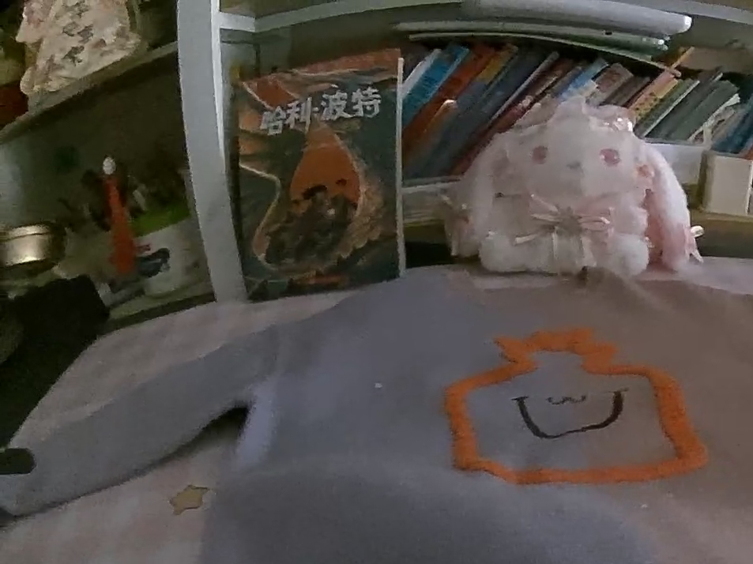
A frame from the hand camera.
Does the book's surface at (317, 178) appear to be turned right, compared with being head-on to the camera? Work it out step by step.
Normal (right, down, forward): x=-0.28, y=0.14, z=-0.95
Result: nope
